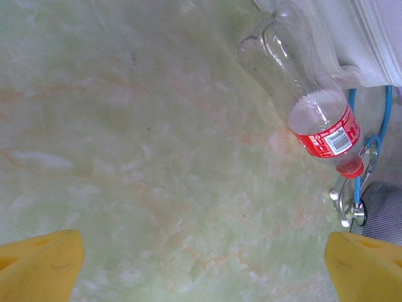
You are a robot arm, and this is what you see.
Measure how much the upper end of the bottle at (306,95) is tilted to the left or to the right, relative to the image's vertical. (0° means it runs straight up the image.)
To the left by 29°.
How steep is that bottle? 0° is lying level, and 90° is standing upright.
4°.
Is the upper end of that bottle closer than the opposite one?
Yep.
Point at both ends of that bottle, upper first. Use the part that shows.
(259,12) and (352,178)
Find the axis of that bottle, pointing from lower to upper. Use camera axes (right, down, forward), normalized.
[-0.61, -0.66, -0.43]
